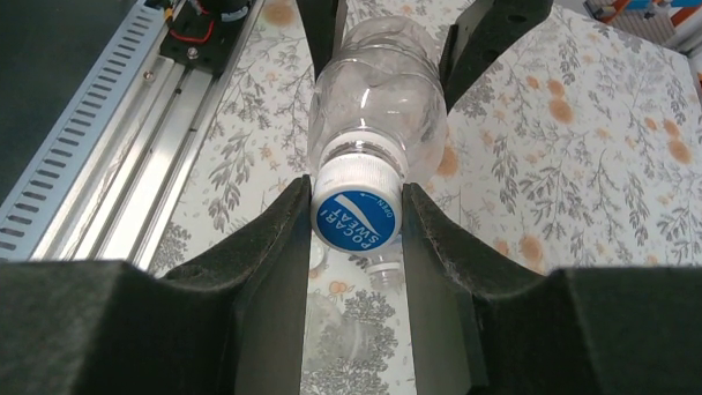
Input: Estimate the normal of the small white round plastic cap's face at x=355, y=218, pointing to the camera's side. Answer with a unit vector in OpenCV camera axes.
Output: (-0.02, 0.58, -0.82)
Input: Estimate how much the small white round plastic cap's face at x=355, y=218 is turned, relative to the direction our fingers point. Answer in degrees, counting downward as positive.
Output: -22
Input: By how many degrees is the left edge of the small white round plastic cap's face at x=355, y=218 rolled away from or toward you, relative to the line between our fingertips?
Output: 0°
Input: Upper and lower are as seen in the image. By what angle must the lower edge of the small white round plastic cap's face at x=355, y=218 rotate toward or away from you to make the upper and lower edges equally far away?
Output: turn it toward me by 38°
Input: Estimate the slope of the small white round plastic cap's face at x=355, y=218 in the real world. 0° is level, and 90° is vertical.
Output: 59°
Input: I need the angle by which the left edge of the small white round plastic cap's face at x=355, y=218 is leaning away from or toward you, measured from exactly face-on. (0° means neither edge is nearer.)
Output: away from me by 1°
